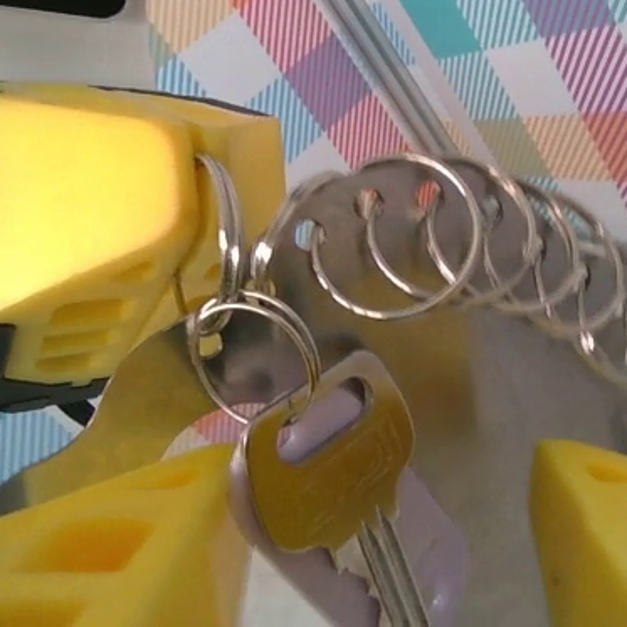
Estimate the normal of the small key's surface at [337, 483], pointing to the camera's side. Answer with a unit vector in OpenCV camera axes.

(0.45, 0.18, -0.88)

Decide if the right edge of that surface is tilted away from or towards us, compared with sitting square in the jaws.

Away

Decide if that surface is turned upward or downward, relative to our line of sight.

Down

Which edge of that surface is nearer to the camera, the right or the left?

Left

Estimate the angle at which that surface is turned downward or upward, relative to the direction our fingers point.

Up by 21°

